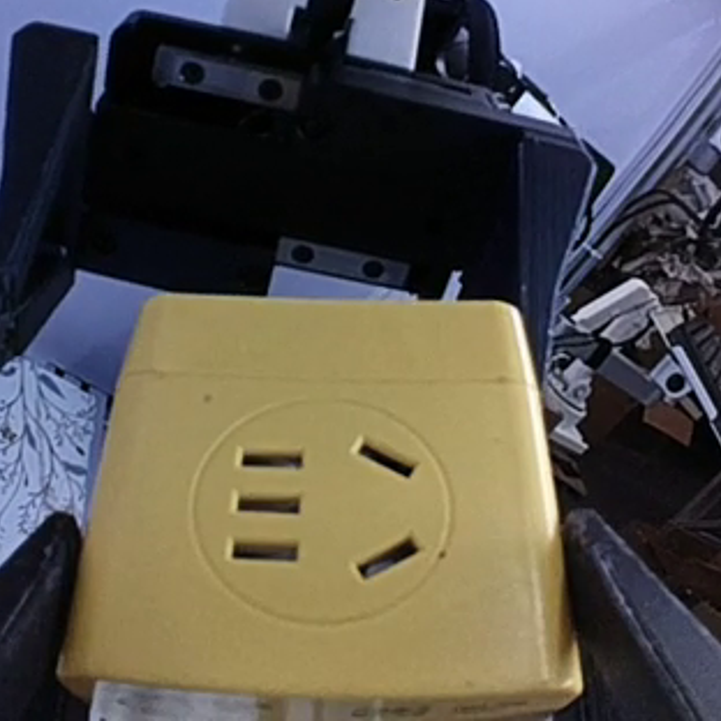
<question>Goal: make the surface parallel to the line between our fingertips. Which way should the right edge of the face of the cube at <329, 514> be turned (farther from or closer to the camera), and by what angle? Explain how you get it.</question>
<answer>Normal (right, down, forward): x=0.05, y=-0.61, z=-0.79
Line between the fingertips: x=1.00, y=0.00, z=0.05
Result: Turn it closer to the camera by 1°</answer>
